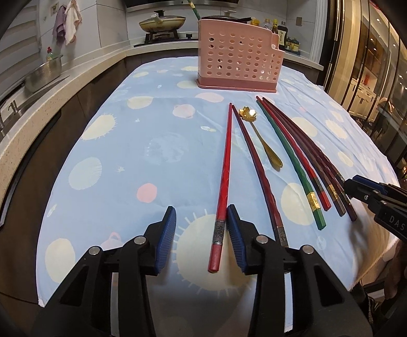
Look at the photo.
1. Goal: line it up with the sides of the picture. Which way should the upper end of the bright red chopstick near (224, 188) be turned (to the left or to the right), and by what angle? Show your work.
Ends: upper (230, 103); lower (212, 273)
Result: turn it 6 degrees left
